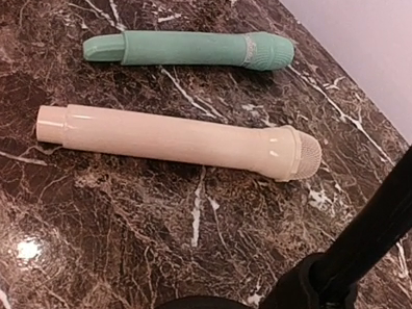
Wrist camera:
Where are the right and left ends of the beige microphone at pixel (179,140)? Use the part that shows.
(320,159) and (37,121)
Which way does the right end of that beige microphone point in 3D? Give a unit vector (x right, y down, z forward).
(0.95, 0.12, 0.29)
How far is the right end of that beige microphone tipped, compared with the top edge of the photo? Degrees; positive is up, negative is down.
-8
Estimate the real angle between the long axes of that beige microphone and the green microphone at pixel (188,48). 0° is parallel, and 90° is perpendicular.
16°
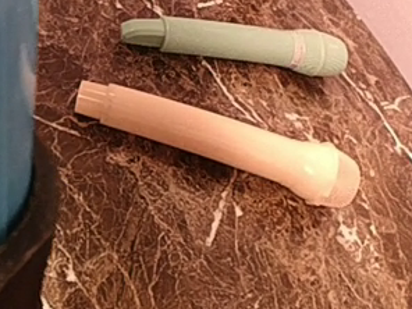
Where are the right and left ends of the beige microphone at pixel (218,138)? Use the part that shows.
(358,186) and (77,96)
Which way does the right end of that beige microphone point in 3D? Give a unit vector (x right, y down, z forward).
(0.94, 0.28, 0.21)
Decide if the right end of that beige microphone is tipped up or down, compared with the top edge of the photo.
down
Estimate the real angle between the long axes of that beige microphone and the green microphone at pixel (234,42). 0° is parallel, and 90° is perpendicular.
17°
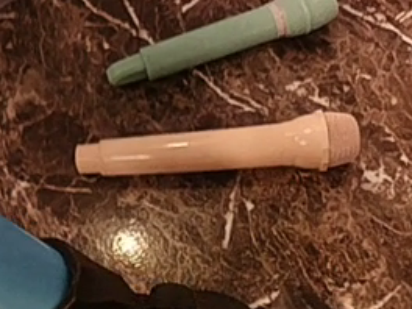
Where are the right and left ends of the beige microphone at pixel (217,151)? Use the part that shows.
(359,136) and (75,161)
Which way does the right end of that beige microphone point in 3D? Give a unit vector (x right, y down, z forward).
(0.99, -0.08, -0.07)
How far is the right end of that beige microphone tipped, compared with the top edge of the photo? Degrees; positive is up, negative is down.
5
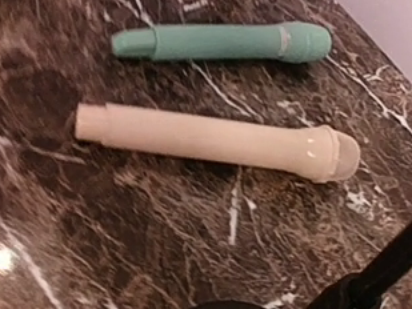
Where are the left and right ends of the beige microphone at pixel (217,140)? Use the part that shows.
(75,119) and (359,160)
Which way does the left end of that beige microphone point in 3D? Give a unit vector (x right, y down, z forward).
(-0.96, -0.13, -0.27)
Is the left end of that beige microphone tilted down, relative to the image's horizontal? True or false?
false
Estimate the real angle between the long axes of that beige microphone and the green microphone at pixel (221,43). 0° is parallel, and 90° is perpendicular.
17°
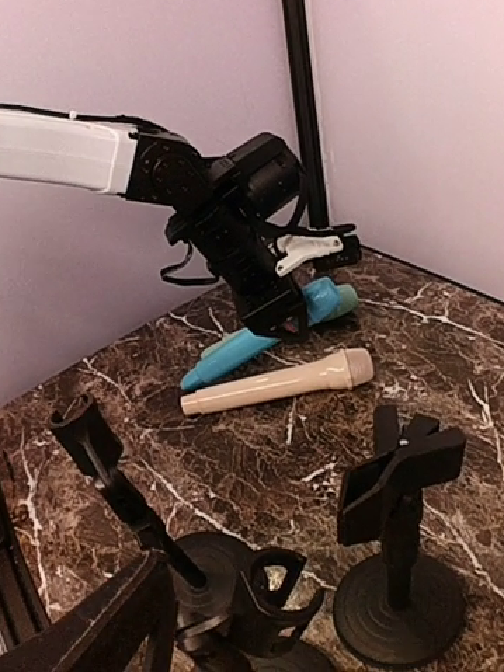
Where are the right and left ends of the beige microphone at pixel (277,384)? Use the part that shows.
(373,363) and (181,404)
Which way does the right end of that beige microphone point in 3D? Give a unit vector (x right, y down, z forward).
(0.97, -0.21, -0.15)
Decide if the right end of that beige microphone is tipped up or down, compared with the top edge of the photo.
up
